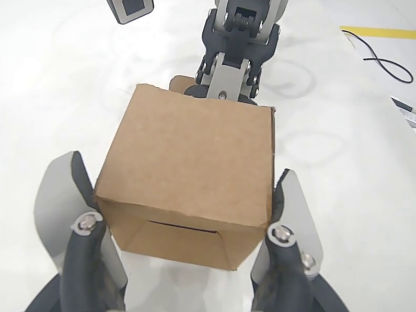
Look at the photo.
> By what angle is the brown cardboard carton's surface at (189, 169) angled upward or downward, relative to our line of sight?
up by 32 degrees
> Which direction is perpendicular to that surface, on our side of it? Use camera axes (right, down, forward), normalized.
(0.11, -0.56, -0.82)
